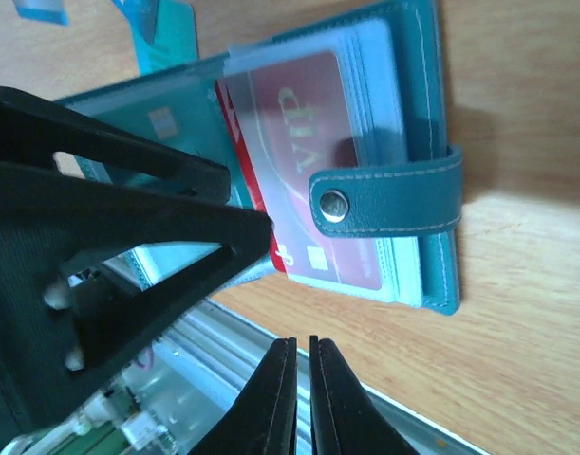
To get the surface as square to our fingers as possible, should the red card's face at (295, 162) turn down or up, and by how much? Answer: Turn it 9° up
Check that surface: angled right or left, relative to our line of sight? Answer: Left
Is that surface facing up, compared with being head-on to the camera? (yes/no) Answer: No
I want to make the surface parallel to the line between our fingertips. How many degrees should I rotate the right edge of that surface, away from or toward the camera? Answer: Turn it 36° away from the camera
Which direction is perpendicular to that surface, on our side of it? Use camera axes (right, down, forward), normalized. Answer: (-0.61, 0.47, -0.63)
